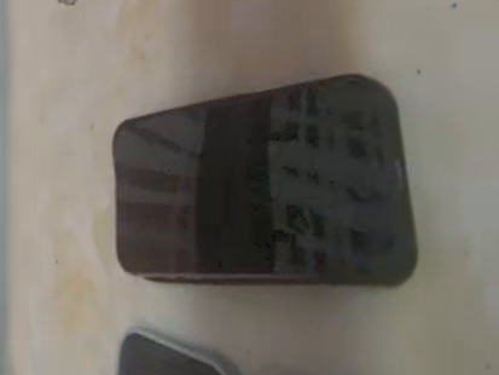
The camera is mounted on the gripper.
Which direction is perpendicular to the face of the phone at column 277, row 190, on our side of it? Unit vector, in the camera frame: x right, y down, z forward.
(-0.66, -0.08, -0.75)

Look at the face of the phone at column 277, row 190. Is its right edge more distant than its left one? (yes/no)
no

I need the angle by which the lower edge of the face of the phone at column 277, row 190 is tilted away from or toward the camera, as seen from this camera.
toward the camera by 6 degrees

